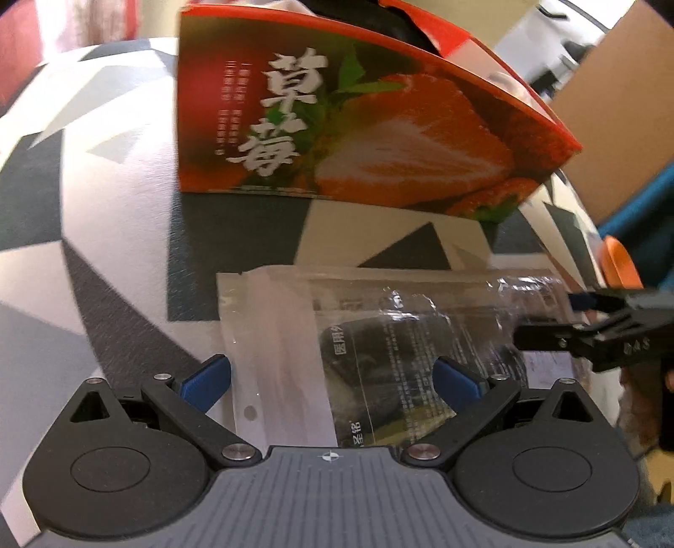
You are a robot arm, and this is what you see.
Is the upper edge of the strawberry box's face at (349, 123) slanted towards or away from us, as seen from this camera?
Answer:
towards
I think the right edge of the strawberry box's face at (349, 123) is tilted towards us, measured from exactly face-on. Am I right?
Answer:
no
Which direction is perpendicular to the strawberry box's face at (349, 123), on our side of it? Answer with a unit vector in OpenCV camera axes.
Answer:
(0.16, 0.89, -0.43)
